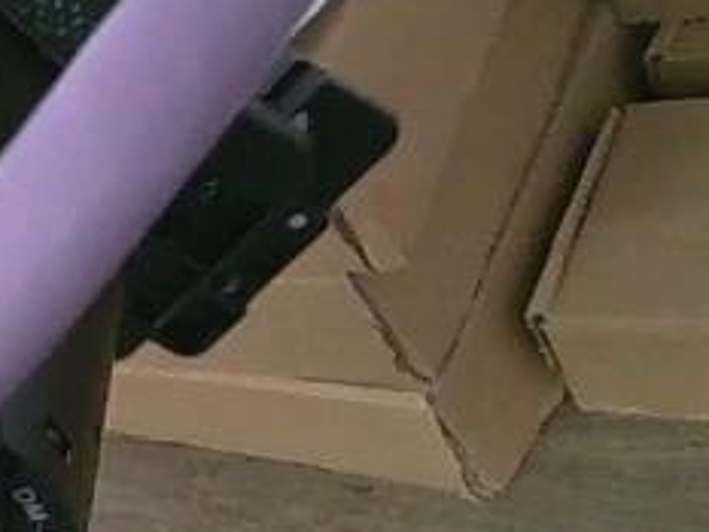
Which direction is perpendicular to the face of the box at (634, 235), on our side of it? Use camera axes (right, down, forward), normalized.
x=-0.37, y=-0.58, z=-0.73
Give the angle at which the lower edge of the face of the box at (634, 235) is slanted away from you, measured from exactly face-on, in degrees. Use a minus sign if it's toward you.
-37
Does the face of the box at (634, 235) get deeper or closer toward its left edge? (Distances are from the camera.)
Deeper.
